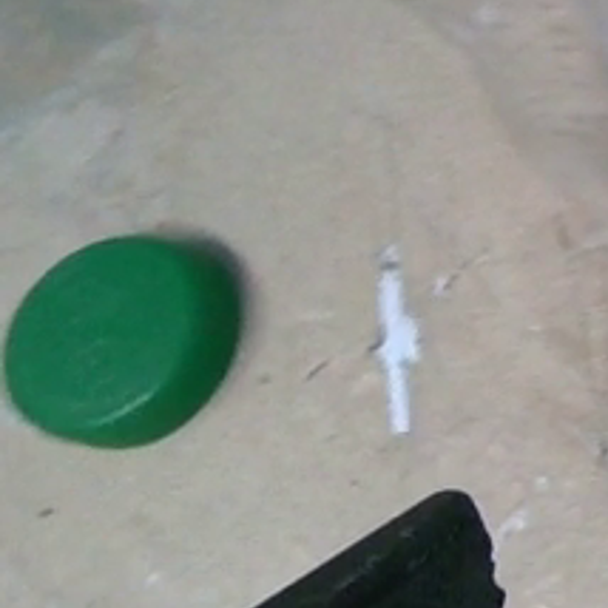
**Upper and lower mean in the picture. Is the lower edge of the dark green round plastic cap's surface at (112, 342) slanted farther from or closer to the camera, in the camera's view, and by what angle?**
Closer by 18°.

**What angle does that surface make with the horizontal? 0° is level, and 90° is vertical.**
5°.

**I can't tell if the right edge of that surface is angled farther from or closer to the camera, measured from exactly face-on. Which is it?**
Closer.

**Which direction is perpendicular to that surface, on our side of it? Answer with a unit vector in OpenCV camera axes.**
[-0.46, -0.28, -0.85]

